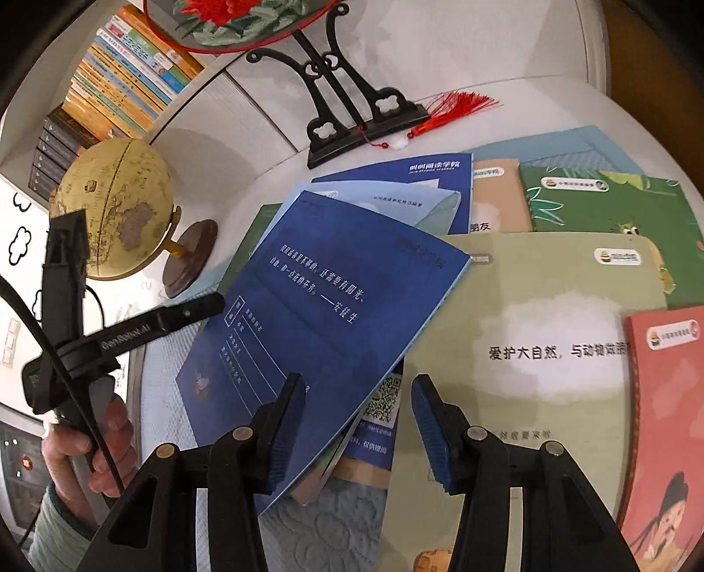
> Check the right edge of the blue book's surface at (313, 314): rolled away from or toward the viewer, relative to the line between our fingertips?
Toward.
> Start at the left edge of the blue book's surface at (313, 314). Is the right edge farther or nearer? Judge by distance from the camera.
Nearer.
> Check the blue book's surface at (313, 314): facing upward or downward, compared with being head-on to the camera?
Up.
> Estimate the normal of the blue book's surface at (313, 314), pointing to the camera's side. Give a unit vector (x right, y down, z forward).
(-0.48, -0.42, -0.77)
